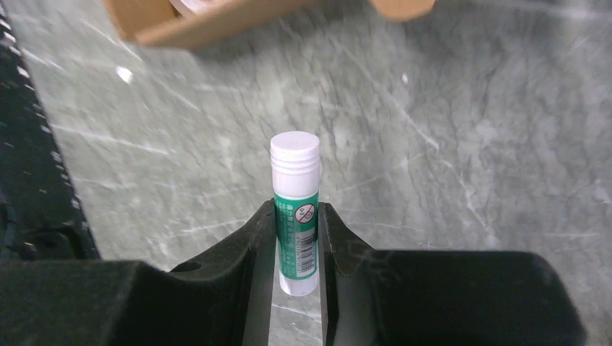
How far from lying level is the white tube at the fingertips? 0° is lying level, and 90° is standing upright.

14 degrees

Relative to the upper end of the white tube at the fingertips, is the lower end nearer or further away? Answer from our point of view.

Further away

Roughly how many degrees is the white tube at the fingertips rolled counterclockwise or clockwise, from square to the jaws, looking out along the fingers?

0 degrees

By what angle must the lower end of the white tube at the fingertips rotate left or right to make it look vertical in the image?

Turn it 2 degrees left

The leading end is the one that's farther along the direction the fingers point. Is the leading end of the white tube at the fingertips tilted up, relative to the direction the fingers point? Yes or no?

Yes

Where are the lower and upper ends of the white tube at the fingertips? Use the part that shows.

x=300, y=296 and x=293, y=131

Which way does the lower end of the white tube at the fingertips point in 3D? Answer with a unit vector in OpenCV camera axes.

[0.02, 0.87, 0.50]

